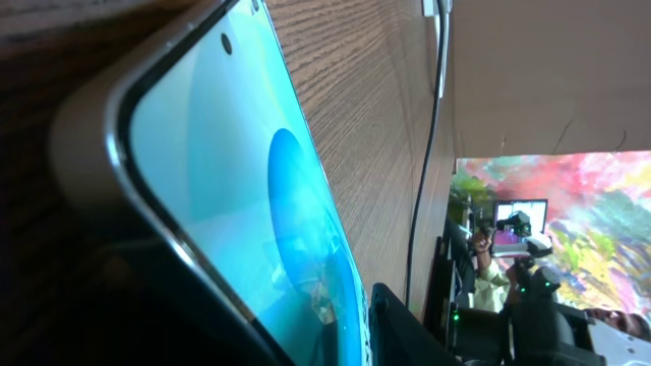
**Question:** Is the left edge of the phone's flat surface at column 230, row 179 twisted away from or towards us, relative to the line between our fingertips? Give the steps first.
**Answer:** Normal (right, down, forward): (0.92, -0.13, -0.38)
Line between the fingertips: (1.00, 0.01, 0.00)
Result: Towards.

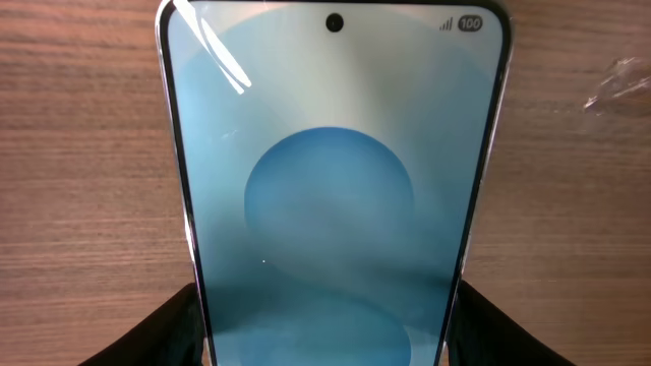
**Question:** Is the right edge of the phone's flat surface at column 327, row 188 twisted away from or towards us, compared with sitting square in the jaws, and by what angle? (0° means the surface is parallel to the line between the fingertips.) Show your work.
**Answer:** Normal (right, down, forward): (0.02, 0.33, -0.94)
Line between the fingertips: (1.00, 0.01, 0.00)
Result: Away by 2°.

